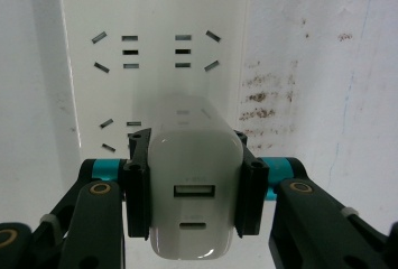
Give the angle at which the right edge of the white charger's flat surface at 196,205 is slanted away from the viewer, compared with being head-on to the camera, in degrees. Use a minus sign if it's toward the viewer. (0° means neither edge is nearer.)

10

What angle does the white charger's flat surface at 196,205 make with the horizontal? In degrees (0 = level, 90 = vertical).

2°.

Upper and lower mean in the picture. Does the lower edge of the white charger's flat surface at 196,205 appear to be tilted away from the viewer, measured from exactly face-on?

Yes.

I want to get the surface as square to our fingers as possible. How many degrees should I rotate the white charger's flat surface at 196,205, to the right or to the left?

0°.

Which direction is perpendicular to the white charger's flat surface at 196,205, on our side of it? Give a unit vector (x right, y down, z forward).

(0.16, 0.30, -0.94)

